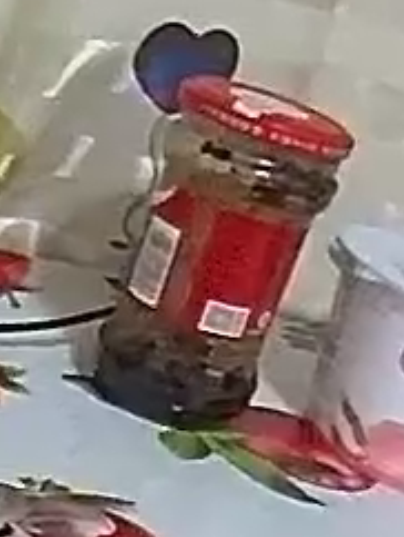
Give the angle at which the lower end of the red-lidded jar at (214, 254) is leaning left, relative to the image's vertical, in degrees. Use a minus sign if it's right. 21
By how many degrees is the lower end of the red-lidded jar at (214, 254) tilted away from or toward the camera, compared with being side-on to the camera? 16 degrees away from the camera
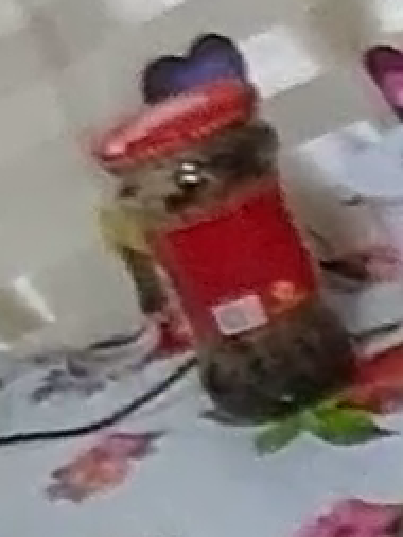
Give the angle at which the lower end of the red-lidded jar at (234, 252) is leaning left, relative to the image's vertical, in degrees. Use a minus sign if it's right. -21
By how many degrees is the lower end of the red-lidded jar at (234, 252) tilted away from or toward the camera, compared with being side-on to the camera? 18 degrees away from the camera
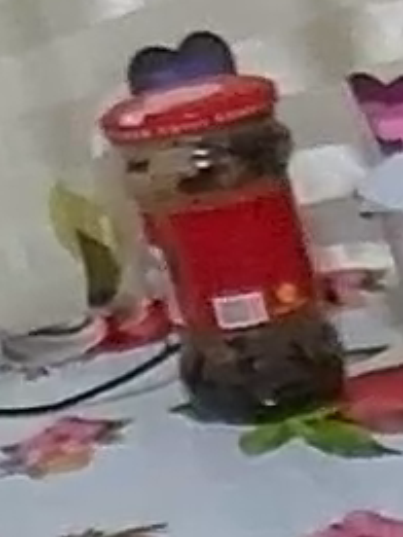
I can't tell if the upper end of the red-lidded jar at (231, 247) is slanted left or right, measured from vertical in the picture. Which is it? Left
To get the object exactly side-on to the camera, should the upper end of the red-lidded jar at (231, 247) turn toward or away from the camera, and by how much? Turn it 18 degrees away from the camera
